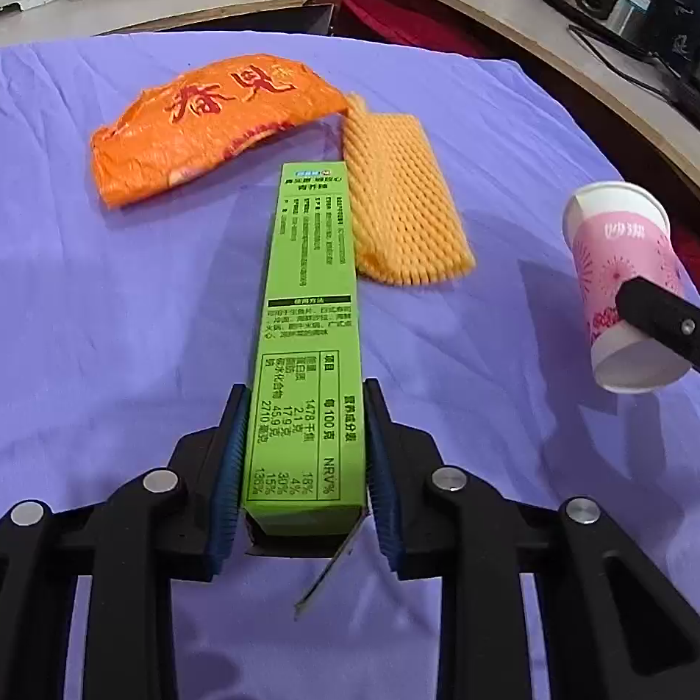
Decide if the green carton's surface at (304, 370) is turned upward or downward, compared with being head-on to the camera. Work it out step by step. Normal (right, down, forward): x=-0.02, y=-0.62, z=-0.78
Result: upward
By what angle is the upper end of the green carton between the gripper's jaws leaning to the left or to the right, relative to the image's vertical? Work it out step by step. Ends: upper (317, 161); lower (299, 542)
Result: to the right by 3°
